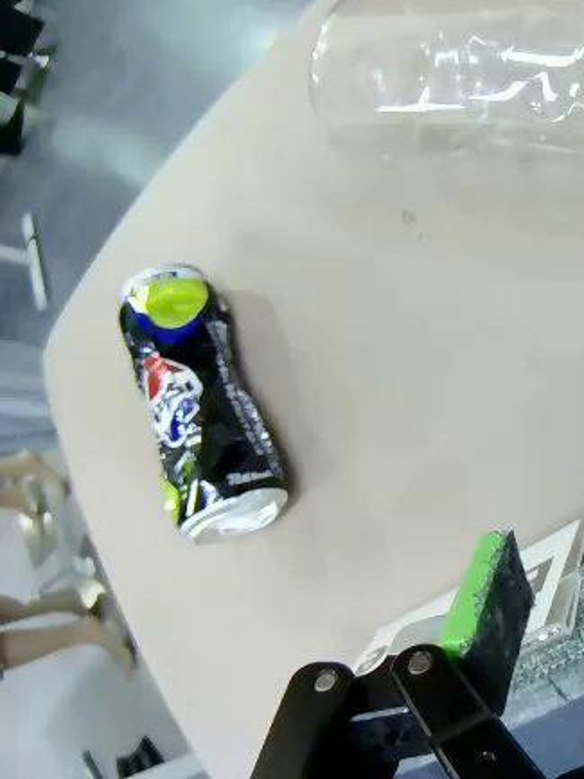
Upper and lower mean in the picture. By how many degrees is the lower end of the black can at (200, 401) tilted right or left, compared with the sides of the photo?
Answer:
17 deg right.
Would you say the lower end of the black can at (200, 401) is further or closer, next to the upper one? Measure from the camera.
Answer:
Closer.
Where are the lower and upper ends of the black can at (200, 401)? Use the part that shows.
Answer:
(247, 533) and (164, 266)
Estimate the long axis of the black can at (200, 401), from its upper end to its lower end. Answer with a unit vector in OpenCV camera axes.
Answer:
[0.33, 0.85, -0.41]
